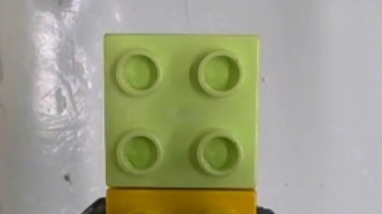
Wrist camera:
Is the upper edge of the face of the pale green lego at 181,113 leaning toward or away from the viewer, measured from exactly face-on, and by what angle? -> Toward the viewer by 3 deg.
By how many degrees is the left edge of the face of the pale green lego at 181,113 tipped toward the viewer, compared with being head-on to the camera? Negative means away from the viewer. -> -2
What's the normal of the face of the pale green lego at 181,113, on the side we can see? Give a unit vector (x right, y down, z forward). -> (-0.02, 0.04, -1.00)
